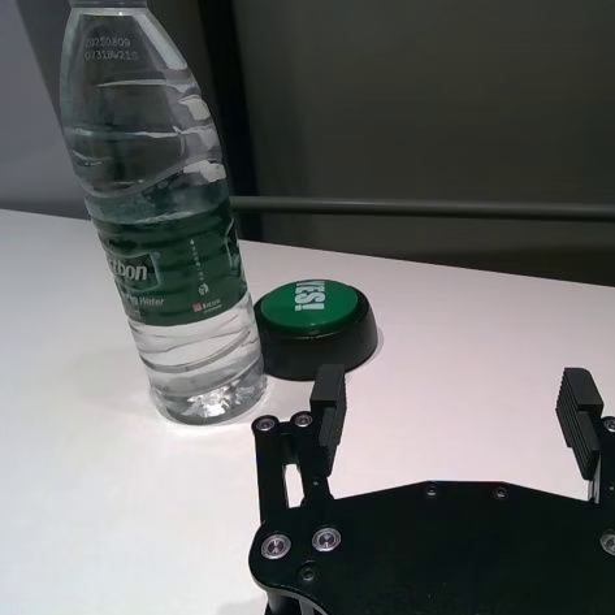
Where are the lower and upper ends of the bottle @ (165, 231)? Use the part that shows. (217, 421) and (103, 0)
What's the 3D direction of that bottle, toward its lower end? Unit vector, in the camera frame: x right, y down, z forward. x=0.12, y=0.88, z=0.46
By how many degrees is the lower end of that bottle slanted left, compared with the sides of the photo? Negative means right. -15
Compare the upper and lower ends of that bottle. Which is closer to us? the upper end
